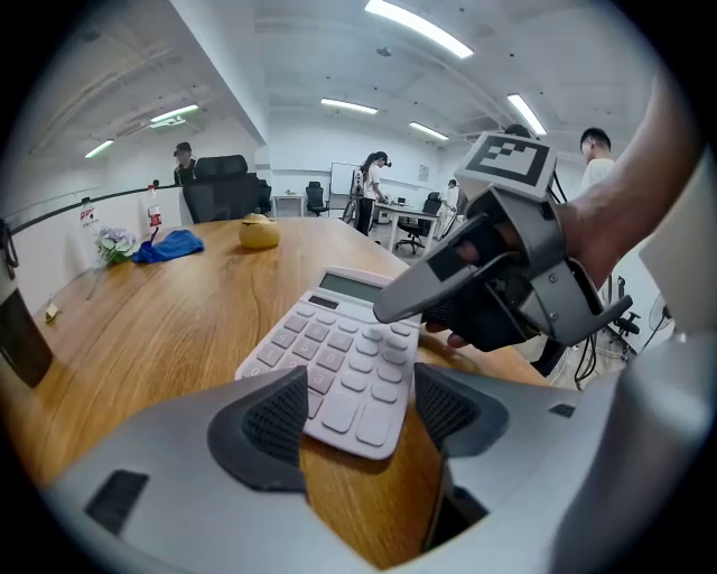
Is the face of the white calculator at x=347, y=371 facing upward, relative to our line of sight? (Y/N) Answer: Y
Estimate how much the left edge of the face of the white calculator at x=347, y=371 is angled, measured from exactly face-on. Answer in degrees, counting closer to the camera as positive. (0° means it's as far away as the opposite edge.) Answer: 1
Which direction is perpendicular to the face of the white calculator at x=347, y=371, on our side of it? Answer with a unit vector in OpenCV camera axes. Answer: (0.06, -0.75, -0.66)
